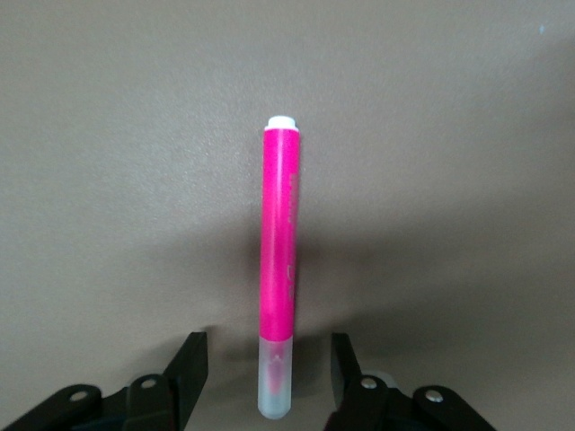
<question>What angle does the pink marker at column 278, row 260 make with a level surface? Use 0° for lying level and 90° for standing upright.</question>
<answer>2 degrees</answer>
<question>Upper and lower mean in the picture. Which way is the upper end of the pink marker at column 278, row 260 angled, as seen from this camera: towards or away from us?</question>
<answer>towards us</answer>
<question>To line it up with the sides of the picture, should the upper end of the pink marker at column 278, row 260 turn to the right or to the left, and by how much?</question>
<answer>turn it 2 degrees to the left</answer>
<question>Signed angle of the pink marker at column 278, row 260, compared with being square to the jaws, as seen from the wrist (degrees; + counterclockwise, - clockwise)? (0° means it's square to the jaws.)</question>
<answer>-3</answer>
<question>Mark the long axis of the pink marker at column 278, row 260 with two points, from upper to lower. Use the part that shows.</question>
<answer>column 282, row 116 and column 273, row 418</answer>
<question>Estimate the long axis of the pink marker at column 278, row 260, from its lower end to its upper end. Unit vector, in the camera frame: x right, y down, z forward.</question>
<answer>[0.03, -1.00, -0.09]</answer>
